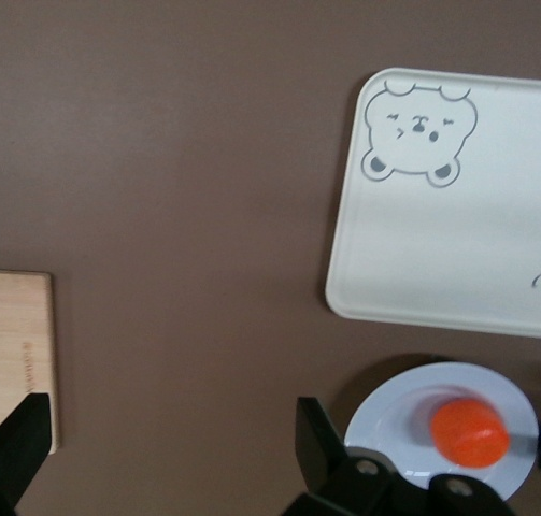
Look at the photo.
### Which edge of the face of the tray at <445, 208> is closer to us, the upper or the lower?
The upper edge

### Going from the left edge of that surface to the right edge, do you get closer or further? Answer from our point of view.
Further

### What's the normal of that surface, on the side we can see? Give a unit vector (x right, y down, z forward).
(0.12, 0.23, -0.97)

